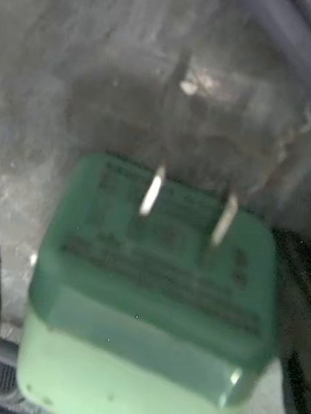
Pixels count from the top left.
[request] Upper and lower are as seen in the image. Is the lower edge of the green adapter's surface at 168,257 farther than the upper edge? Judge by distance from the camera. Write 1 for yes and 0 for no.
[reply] 0
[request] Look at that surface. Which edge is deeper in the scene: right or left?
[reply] right
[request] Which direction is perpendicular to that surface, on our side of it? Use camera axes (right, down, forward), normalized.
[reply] x=0.23, y=-0.48, z=-0.85
